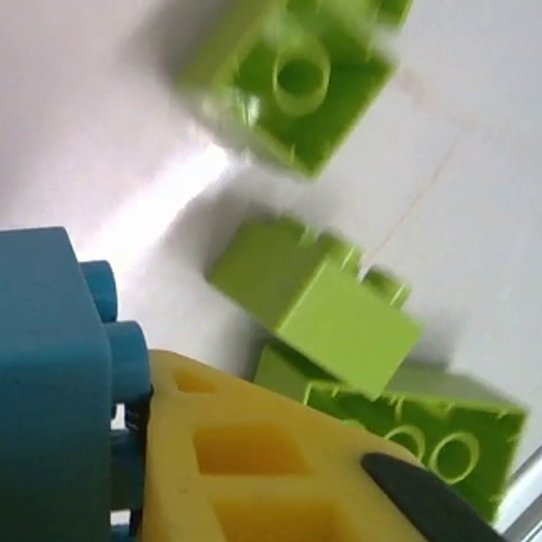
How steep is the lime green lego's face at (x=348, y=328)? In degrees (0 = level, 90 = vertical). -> 1 degree
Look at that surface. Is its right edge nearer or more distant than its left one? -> More distant
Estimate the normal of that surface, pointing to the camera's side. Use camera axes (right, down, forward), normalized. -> [0.51, 0.29, -0.81]
